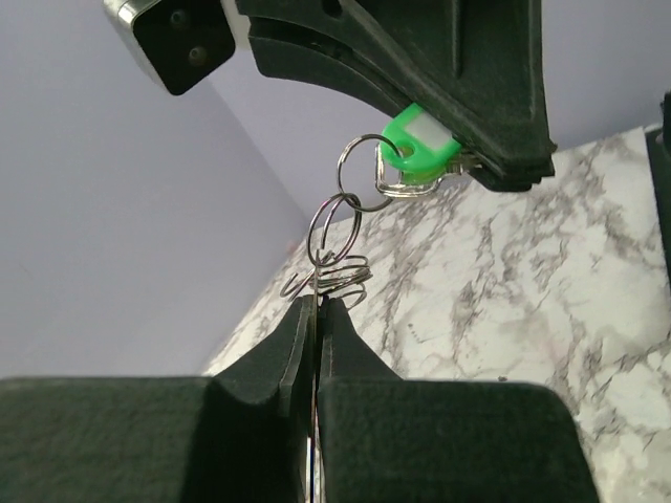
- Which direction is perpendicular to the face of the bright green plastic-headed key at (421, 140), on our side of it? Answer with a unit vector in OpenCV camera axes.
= (-0.11, -0.36, -0.92)
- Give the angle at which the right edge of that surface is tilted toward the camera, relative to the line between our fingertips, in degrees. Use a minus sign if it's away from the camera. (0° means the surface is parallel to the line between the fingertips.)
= 6
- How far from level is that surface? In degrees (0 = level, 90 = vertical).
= 46°
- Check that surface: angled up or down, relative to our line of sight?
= up
